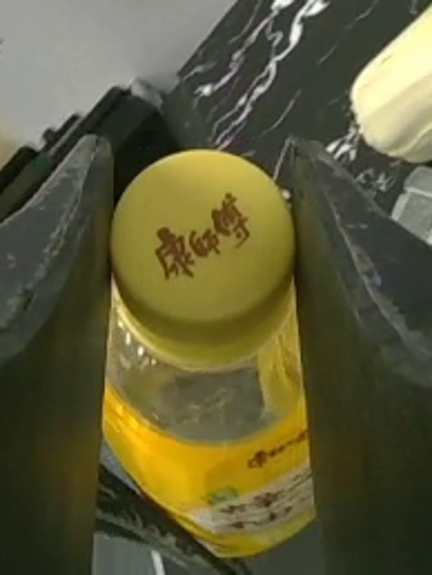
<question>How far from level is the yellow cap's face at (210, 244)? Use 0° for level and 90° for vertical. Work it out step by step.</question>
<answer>Normal (right, down, forward): x=0.03, y=-0.17, z=-0.99
Up: x=-0.73, y=-0.31, z=-0.62
Result: 51 deg.</answer>
